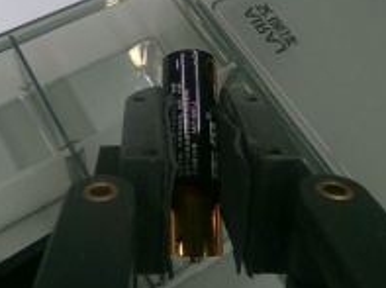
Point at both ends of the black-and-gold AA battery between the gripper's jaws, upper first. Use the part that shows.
191,50 and 200,259
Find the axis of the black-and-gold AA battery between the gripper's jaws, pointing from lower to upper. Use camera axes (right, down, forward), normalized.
[-0.04, -0.98, 0.19]
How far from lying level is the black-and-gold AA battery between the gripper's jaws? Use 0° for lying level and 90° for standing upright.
9°
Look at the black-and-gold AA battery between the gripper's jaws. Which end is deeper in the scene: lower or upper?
the upper end
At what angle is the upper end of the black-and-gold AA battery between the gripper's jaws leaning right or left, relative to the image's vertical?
left by 2°
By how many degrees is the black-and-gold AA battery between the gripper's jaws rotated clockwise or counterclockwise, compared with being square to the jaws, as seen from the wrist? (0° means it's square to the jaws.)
counterclockwise by 1°
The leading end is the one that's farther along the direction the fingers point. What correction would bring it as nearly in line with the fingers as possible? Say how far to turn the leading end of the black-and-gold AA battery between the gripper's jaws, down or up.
turn it down by 54°
